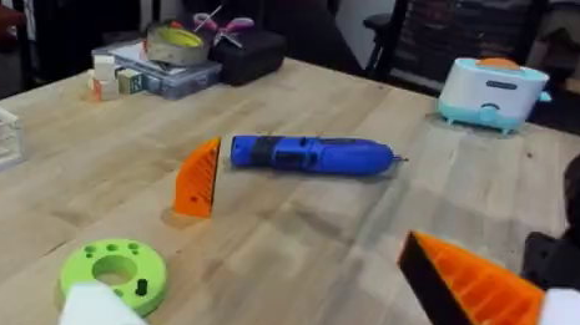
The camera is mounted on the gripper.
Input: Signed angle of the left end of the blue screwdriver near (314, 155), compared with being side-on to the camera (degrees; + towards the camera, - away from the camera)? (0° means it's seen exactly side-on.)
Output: 13
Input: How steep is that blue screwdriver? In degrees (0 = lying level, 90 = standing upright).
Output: 2 deg
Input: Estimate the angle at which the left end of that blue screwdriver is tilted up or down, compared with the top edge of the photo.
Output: Up by 4 deg
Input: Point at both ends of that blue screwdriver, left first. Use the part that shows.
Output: (231, 149) and (405, 162)
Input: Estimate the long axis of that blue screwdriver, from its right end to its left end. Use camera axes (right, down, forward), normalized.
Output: [-0.98, -0.09, -0.17]
